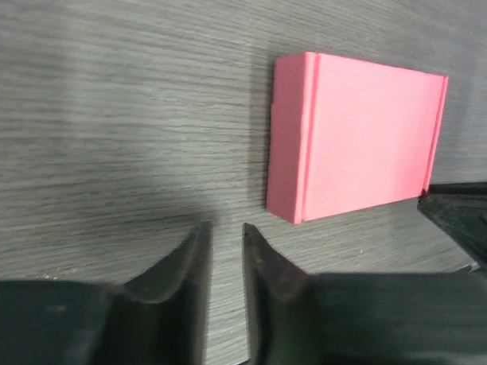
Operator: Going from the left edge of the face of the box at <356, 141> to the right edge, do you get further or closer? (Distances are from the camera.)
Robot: further
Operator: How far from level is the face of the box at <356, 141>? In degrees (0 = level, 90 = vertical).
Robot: 0°
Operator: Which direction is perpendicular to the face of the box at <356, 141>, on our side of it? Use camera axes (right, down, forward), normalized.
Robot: (0.55, 0.20, -0.81)
